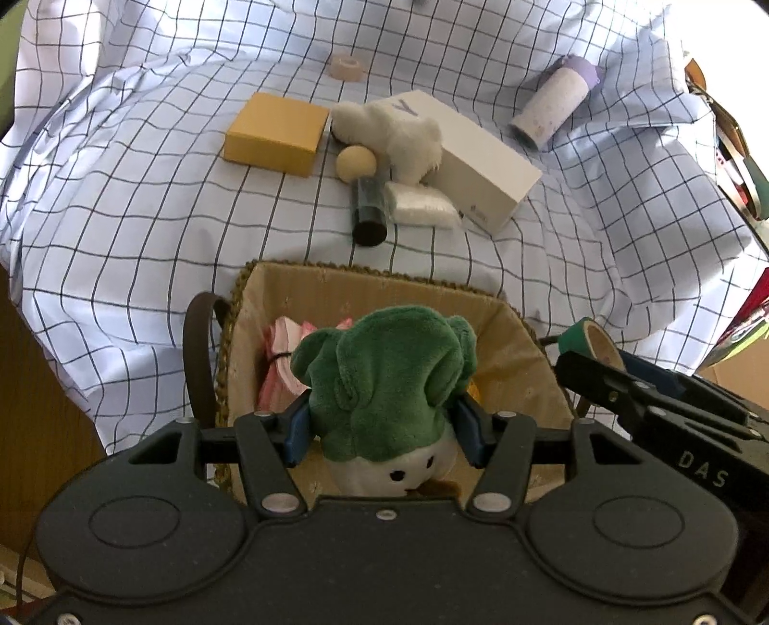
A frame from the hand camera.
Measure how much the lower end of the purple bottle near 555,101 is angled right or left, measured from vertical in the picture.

Left by 39 deg

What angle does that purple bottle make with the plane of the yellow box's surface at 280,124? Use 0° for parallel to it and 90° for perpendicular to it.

51 deg

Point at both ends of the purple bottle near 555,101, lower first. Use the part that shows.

520,143 and 588,60

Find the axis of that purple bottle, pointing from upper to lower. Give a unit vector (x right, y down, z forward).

[-0.60, 0.74, 0.29]

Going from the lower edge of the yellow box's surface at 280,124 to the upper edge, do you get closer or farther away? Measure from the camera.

Farther away

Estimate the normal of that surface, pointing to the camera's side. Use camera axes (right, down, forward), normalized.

[0.35, -0.43, -0.83]

